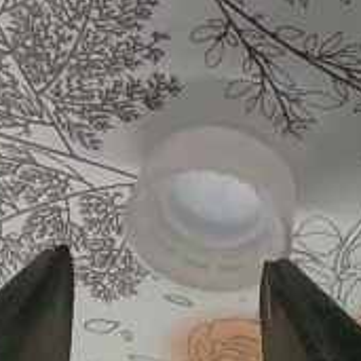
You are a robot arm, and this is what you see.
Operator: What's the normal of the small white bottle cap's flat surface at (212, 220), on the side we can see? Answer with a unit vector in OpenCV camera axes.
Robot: [-0.20, 0.54, -0.82]
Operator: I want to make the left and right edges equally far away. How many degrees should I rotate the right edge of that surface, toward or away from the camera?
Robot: turn it away from the camera by 12°
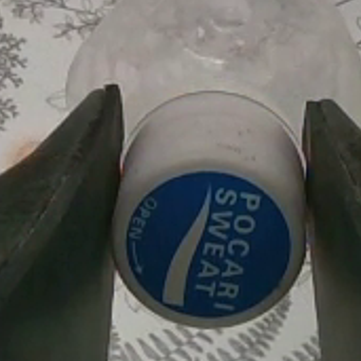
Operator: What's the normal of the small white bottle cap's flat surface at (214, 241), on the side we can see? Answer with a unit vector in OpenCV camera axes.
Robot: [-0.06, 0.37, -0.93]
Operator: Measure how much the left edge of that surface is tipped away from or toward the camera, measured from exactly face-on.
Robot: away by 1°
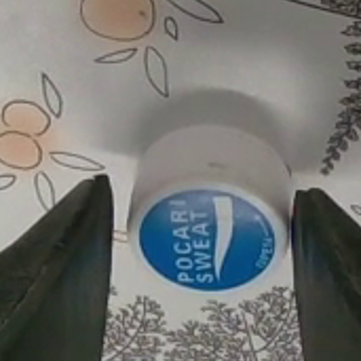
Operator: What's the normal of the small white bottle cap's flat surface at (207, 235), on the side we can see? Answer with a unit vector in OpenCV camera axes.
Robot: [-0.06, 0.45, -0.89]
